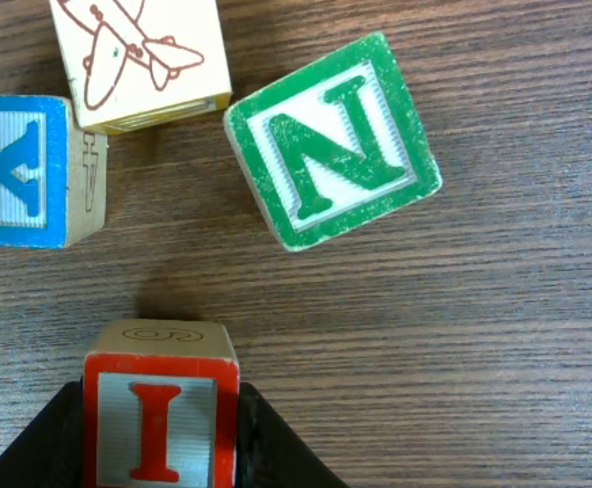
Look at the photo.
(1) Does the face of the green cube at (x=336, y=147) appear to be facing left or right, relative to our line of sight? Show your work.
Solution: Normal (right, down, forward): x=0.14, y=0.19, z=-0.97
Result: right
